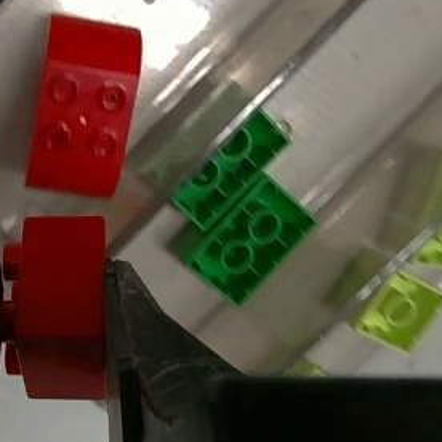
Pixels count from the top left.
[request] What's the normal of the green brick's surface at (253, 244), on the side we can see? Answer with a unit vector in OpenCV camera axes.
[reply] [0.24, 0.35, -0.91]
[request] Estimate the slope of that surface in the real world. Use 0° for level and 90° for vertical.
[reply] 4°
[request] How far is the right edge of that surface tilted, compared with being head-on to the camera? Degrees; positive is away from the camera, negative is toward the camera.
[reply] 18
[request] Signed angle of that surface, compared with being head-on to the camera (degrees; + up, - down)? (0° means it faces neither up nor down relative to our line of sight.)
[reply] -23
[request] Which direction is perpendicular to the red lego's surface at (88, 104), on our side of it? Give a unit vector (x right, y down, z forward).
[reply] [0.30, 0.31, -0.90]
